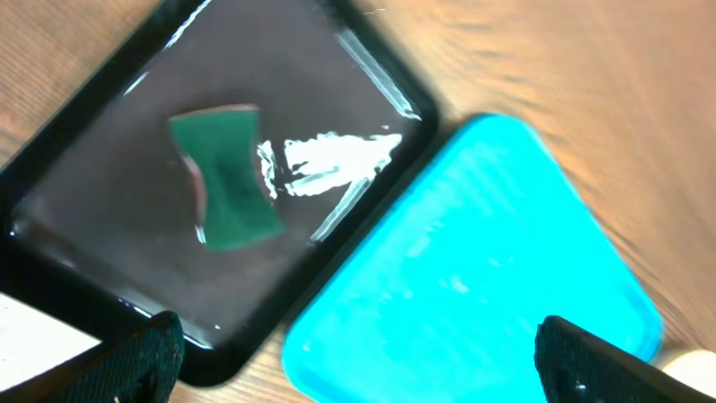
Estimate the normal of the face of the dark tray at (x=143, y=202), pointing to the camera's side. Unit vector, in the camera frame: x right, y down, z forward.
(0.32, 0.22, -0.92)
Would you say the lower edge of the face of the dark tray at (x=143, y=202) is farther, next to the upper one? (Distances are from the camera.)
yes
